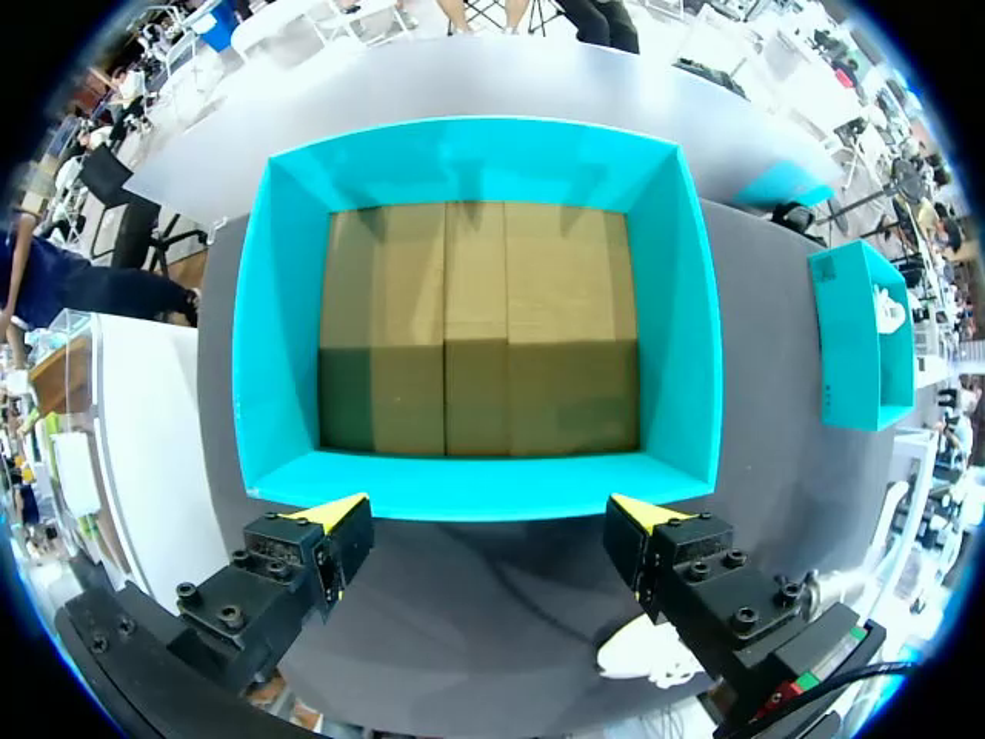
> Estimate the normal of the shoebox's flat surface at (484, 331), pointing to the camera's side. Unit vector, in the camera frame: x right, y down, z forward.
x=0.02, y=-0.02, z=-1.00
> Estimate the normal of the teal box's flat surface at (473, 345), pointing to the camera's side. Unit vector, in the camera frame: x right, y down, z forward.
x=0.02, y=-0.02, z=-1.00
